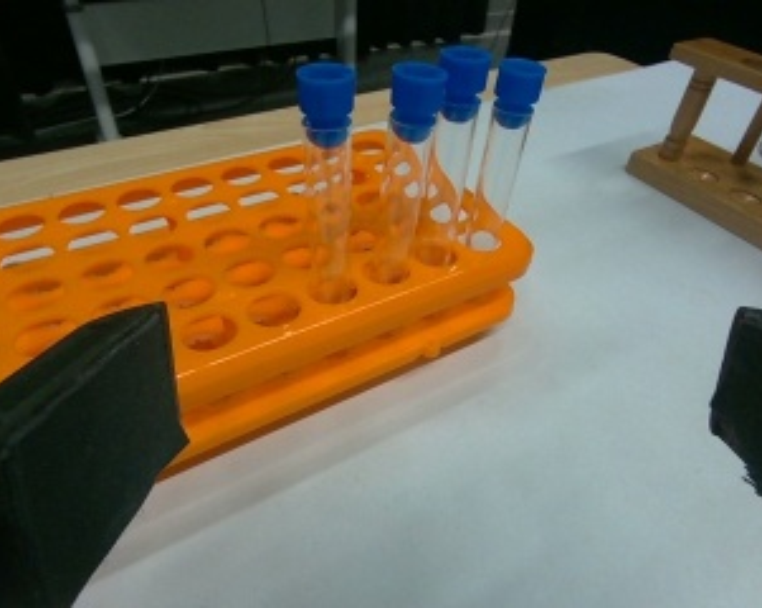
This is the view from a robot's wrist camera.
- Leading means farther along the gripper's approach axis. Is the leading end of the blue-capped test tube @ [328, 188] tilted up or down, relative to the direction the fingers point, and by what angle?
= 64° down
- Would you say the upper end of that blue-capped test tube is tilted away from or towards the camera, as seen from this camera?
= Towards
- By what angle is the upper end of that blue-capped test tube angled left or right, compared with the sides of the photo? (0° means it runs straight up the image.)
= 1° left
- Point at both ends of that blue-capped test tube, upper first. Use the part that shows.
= [327, 64] and [330, 302]
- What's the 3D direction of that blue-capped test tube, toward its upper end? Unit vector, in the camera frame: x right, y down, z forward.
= (0.05, -0.72, -0.69)
